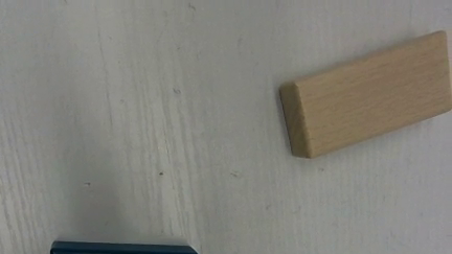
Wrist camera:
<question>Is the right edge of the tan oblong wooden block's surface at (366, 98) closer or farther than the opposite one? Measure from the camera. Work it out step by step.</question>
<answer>Normal (right, down, forward): [0.30, 0.01, -0.95]
Result: Farther</answer>
